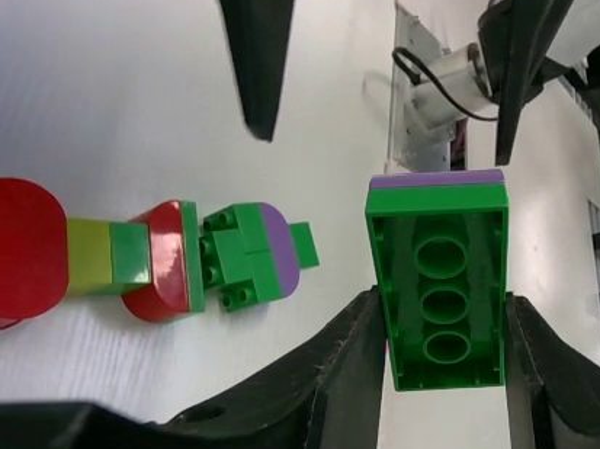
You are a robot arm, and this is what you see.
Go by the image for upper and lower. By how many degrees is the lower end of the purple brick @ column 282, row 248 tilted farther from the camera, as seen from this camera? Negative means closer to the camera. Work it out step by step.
Ends: lower column 294, row 294; upper column 270, row 202
Axis, upper to lower (right, down, forward): (0.24, 0.96, -0.13)
Result: -5

